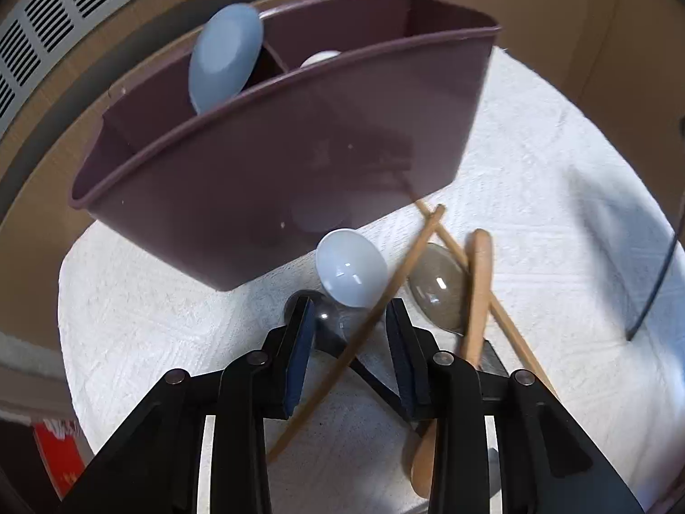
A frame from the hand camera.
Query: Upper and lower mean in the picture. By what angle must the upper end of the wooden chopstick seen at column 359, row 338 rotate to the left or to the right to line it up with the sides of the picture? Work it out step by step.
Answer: Ends: upper column 441, row 204; lower column 265, row 461
Result: Turn it left by 35°.
